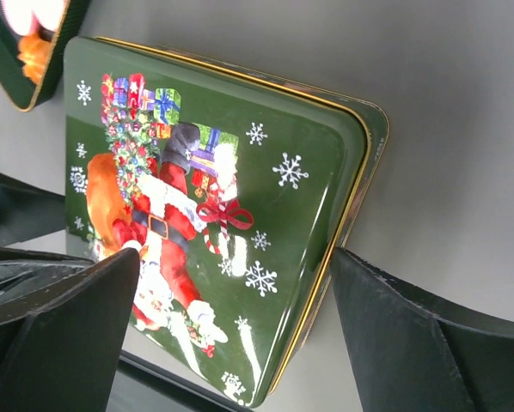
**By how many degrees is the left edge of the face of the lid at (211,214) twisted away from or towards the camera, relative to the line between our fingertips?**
away by 34 deg

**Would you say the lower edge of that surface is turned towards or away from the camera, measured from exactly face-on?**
away

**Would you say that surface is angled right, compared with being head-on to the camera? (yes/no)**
no

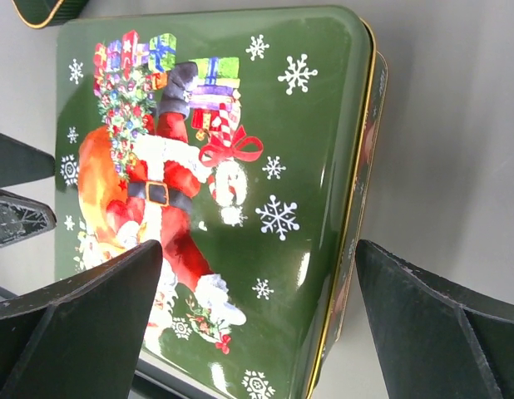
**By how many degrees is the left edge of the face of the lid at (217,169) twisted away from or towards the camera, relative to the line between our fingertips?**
away by 29 deg

